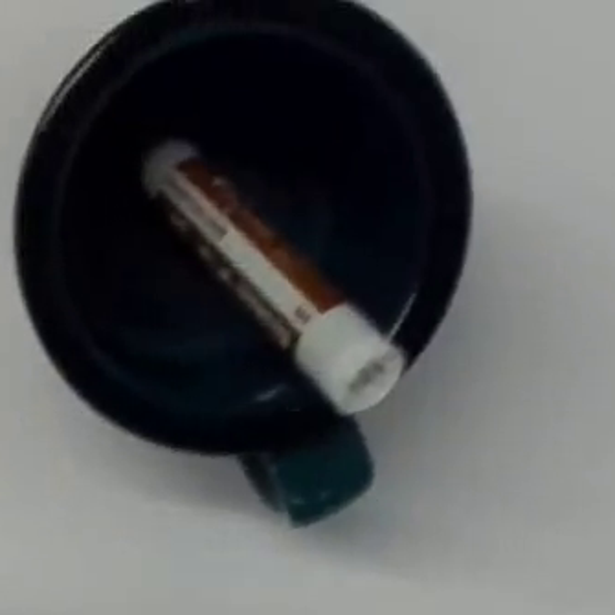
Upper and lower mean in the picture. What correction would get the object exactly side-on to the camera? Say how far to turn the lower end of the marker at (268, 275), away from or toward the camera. turn it away from the camera by 37°
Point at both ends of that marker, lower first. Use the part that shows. (382, 397) and (151, 151)
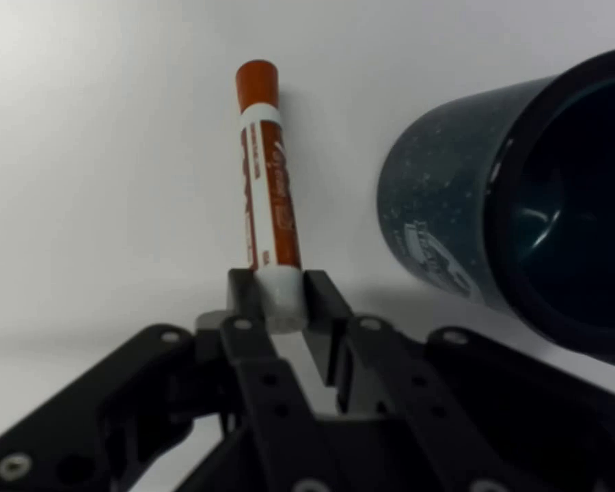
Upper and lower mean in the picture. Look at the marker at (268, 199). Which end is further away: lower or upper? the upper end
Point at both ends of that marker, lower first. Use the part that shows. (286, 332) and (249, 61)
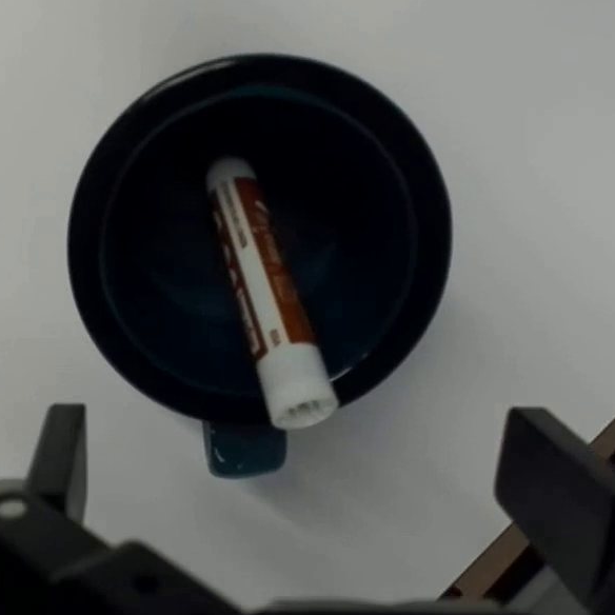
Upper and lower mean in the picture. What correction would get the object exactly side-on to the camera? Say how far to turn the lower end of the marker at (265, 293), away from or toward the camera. turn it away from the camera by 34°
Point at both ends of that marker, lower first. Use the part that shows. (307, 426) and (222, 159)
